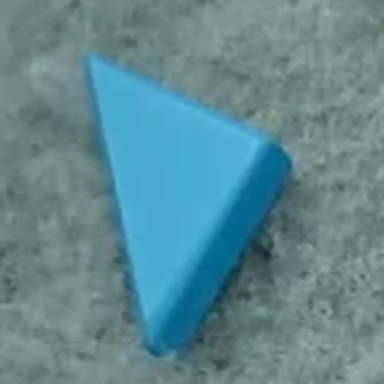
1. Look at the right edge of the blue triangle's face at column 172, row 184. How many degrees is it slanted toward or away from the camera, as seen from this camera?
toward the camera by 31°
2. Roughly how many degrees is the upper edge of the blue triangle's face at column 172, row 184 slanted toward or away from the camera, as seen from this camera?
away from the camera by 29°
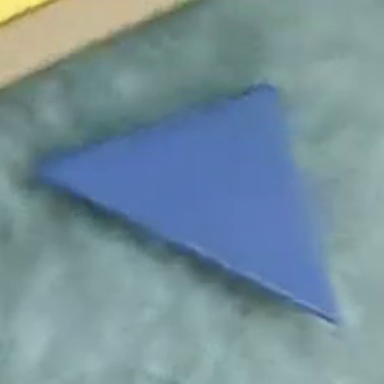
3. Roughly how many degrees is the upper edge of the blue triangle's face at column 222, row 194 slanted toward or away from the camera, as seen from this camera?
away from the camera by 2°
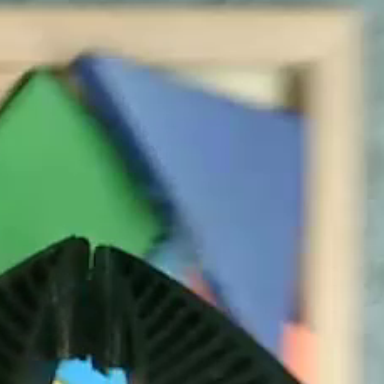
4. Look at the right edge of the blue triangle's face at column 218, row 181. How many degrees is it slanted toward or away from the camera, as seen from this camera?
away from the camera by 27°
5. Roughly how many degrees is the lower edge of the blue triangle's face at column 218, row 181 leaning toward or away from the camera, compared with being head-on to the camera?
away from the camera by 5°
